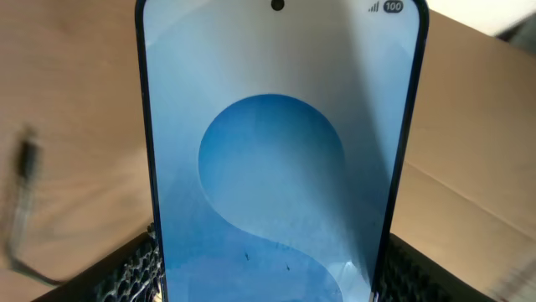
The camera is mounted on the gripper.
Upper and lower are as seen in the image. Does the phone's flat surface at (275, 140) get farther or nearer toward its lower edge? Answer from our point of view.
Farther
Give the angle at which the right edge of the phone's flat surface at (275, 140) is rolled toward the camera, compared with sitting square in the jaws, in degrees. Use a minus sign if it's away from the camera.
2
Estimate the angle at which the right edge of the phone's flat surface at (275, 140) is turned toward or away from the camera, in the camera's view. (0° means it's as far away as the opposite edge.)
Toward the camera by 1°
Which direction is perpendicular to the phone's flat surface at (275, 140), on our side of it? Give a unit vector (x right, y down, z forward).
x=-0.05, y=0.28, z=-0.96
